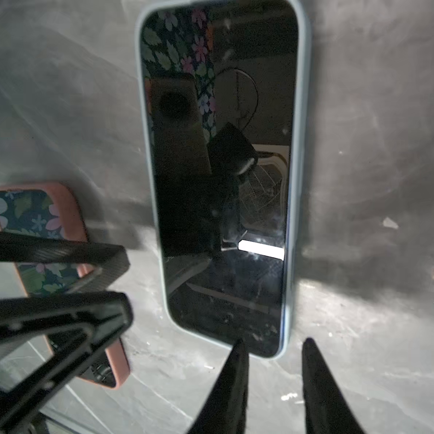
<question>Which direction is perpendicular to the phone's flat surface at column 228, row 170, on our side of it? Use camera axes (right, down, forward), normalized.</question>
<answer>[-0.47, 0.29, -0.83]</answer>
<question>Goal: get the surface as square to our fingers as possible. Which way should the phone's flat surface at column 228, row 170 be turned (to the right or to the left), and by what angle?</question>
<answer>turn it 17 degrees right</answer>
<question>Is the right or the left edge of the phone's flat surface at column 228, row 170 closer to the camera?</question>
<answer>right</answer>
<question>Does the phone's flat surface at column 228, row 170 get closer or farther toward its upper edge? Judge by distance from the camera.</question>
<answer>closer</answer>
